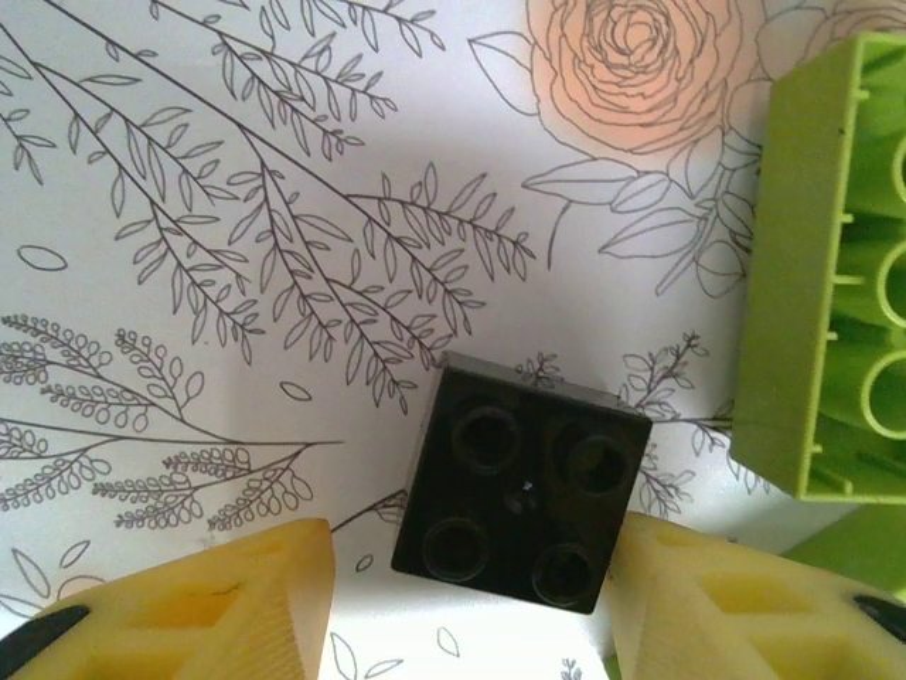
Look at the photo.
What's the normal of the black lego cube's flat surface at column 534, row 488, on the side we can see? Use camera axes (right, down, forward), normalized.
(0.05, 0.09, -0.99)
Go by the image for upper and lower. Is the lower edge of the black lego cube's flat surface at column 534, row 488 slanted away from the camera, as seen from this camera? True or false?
True.
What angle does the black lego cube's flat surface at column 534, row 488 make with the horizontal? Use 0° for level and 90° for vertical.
1°.
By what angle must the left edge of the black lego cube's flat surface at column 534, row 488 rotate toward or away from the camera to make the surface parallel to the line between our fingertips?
Turn it 4° away from the camera.
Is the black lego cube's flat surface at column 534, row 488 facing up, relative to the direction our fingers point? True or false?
True.
